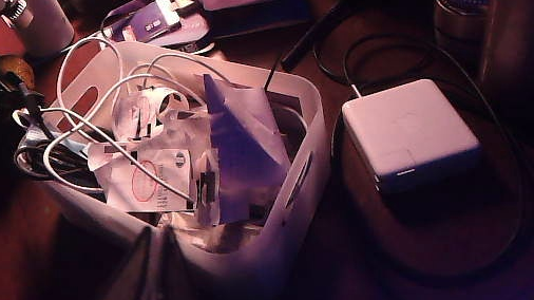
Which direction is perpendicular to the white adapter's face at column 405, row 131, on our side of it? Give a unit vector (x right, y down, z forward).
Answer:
[-0.15, -0.56, -0.81]
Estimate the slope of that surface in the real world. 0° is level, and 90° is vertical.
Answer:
1°
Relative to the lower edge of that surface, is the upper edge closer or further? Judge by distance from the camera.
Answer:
Further
